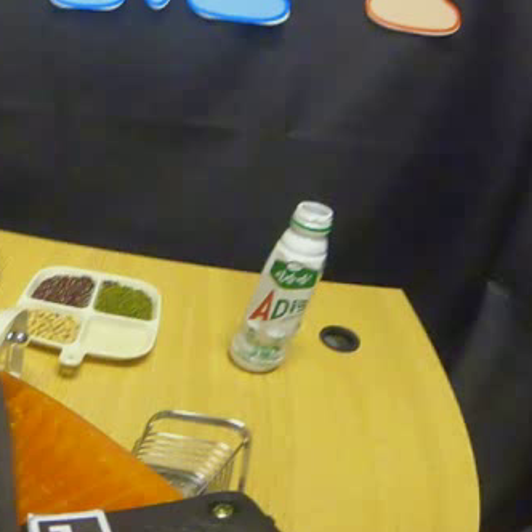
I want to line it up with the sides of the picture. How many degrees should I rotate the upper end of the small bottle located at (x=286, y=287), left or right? Turn it 21 degrees left
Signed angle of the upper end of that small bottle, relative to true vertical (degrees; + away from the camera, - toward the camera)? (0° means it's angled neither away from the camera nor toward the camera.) 6
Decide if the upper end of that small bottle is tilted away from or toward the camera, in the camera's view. Toward
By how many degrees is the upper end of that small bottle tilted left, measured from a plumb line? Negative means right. 0
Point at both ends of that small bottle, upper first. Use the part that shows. (x=315, y=200) and (x=249, y=372)
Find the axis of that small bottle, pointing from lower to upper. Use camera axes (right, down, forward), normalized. [0.27, -0.90, -0.35]
